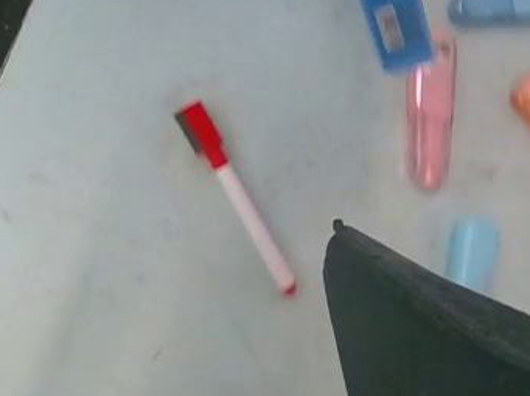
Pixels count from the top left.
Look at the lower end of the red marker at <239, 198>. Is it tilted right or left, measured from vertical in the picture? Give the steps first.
Ends: lower <293, 294>; upper <187, 106>
Result: Right
